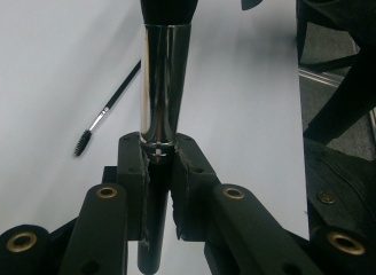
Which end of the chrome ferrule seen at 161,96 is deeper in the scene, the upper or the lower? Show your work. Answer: Ends: upper 166,24; lower 156,163
Axis, lower to upper (right, down, forward): [0.12, -0.89, -0.44]
Result: lower
